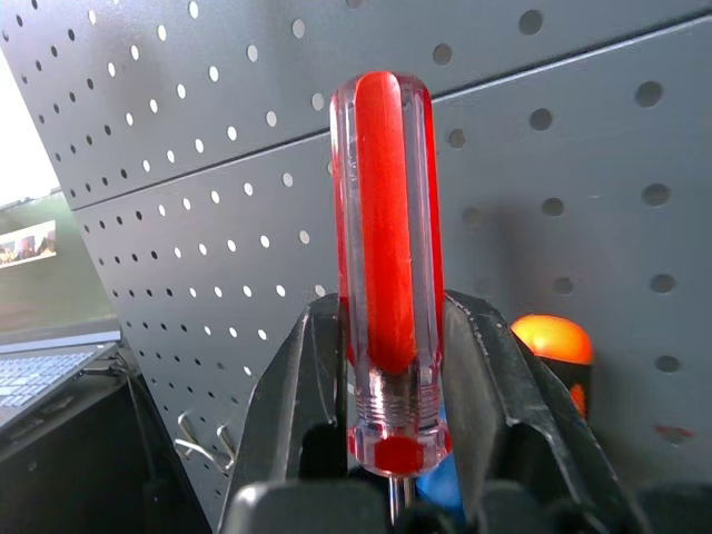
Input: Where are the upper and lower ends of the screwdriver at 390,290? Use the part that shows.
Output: 373,72 and 407,520
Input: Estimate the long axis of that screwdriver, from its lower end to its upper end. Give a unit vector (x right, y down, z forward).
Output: x=-0.08, y=-0.99, z=-0.07
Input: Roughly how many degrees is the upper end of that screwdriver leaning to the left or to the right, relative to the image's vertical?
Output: Left by 4 degrees
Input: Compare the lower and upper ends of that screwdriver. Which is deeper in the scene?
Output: Lower
